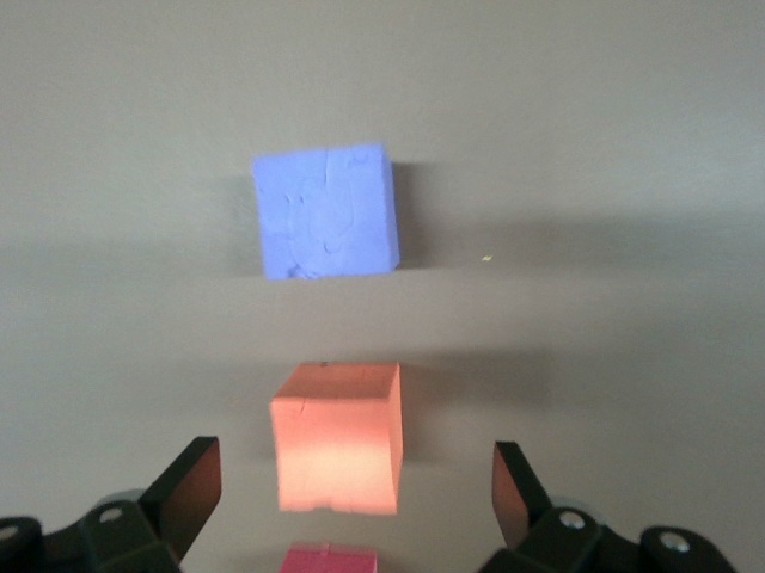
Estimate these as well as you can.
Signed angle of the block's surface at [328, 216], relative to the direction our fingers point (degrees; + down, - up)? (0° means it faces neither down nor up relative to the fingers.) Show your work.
Normal (right, down, forward): [-0.06, 0.16, -0.99]
Fingers: [0.01, -0.08, 1.00]
Result: 5

